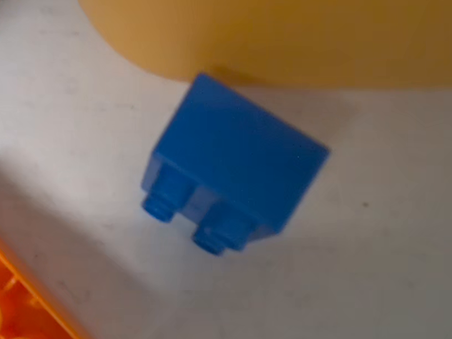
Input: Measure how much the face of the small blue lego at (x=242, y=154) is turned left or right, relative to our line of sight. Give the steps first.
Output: Normal (right, down, forward): [0.28, -0.24, -0.93]
Result: Right by 19 degrees
